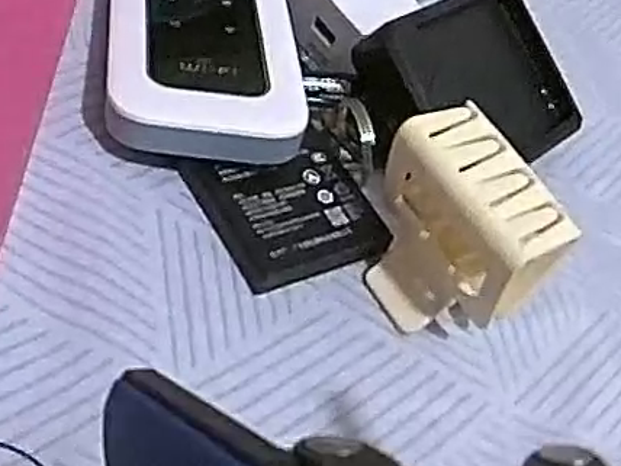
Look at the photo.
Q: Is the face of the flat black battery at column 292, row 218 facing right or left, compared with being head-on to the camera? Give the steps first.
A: Normal (right, down, forward): [0.31, -0.63, -0.71]
Result: Right
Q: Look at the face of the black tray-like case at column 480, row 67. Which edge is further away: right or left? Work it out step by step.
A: Normal (right, down, forward): [0.66, -0.29, -0.69]
Result: Right
